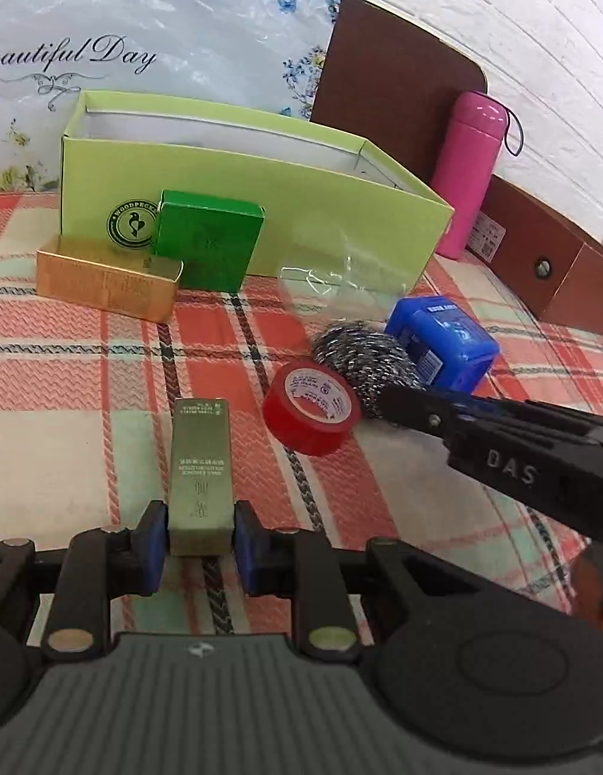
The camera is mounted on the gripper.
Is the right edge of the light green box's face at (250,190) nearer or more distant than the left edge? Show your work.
Normal (right, down, forward): (0.29, 0.74, -0.60)
Result: More distant.
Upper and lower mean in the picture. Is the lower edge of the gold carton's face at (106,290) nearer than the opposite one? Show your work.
Normal (right, down, forward): (0.04, 0.66, -0.75)
Result: No.
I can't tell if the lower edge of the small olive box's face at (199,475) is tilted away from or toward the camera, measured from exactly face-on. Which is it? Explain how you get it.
Normal (right, down, forward): (0.14, -0.73, -0.67)
Result: Toward the camera.
